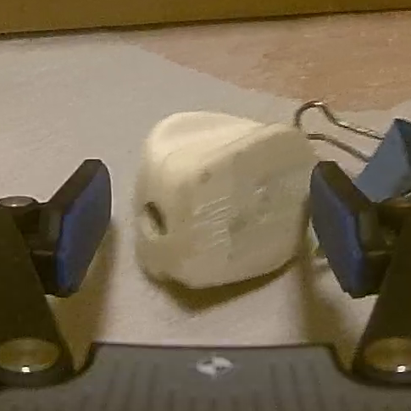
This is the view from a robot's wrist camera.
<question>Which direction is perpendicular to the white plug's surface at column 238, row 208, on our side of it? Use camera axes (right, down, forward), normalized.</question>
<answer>(0.48, 0.47, -0.74)</answer>
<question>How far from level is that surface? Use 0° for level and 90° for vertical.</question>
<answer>61 degrees</answer>
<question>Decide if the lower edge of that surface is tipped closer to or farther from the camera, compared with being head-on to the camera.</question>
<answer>farther</answer>
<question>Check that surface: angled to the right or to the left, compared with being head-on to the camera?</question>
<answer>right</answer>
